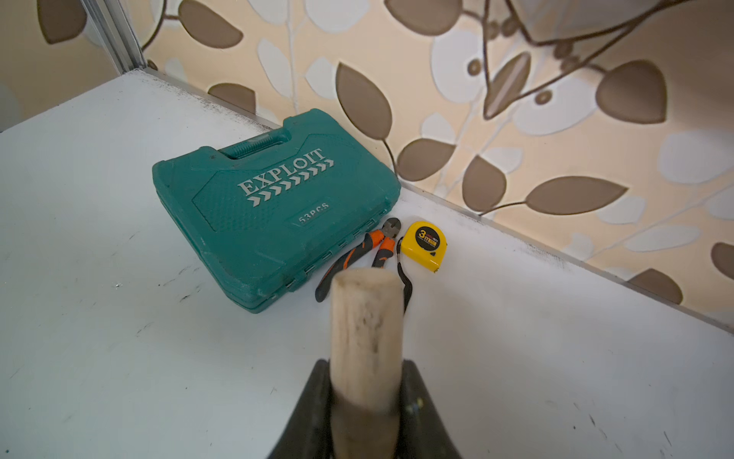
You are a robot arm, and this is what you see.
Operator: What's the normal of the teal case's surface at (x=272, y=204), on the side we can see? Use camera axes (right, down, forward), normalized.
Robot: [0.21, -0.56, -0.80]
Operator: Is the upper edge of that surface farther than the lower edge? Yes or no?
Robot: Yes.
